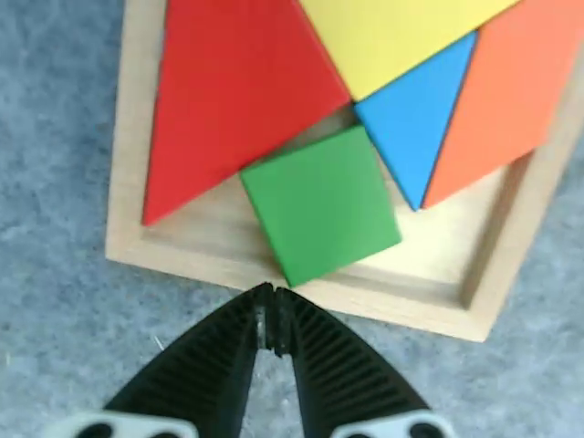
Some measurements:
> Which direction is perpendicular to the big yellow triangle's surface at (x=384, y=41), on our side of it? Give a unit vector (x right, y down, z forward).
x=-0.03, y=0.29, z=-0.96
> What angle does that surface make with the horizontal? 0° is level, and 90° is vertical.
1°.
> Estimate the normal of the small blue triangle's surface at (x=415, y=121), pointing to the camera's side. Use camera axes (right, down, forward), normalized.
x=-0.03, y=0.31, z=-0.95
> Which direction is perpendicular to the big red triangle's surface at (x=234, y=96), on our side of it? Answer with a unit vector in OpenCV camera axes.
x=-0.06, y=0.32, z=-0.95
